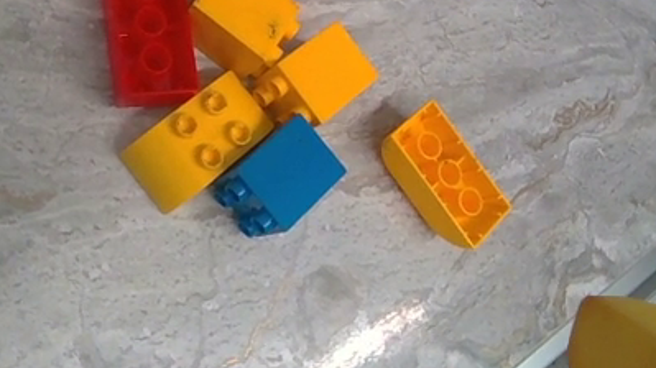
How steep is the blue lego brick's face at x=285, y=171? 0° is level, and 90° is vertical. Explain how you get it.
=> Normal (right, down, forward): x=0.45, y=-0.12, z=-0.88
Up: x=0.46, y=-0.14, z=-0.87
Result: 1°
